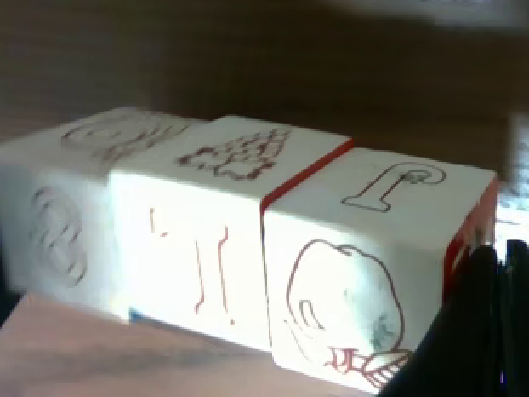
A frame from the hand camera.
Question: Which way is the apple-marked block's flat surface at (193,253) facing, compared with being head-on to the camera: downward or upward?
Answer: Down.

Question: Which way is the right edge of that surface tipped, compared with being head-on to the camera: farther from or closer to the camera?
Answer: Closer.

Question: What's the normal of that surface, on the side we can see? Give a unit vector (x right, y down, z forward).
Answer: x=-0.58, y=0.38, z=-0.72

